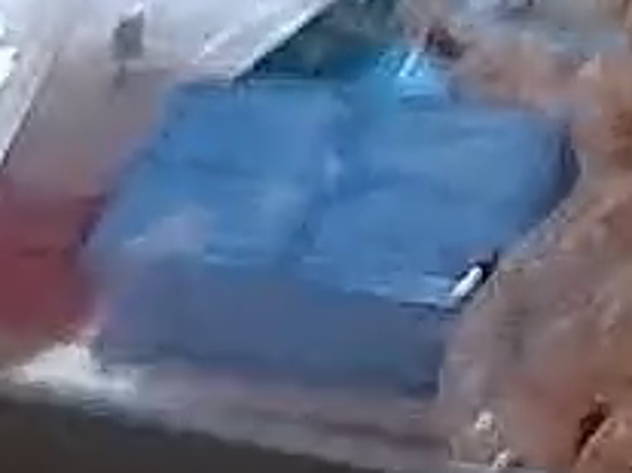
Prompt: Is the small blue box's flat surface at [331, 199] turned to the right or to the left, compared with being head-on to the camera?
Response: left

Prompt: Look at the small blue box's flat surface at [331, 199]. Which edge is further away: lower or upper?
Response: upper

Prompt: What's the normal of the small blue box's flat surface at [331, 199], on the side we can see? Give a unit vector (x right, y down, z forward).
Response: (-0.20, -0.73, -0.66)

